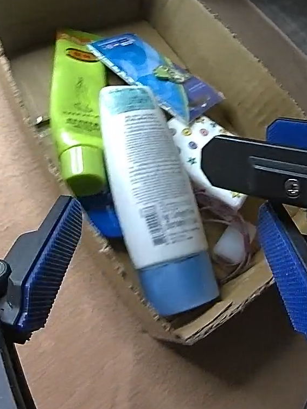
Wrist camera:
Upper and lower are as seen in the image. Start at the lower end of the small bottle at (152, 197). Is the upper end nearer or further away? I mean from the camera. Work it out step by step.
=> Ends: upper (121, 83); lower (186, 310)
Axis, lower to upper (right, down, forward): [-0.27, -0.95, 0.19]
Result: Further away.
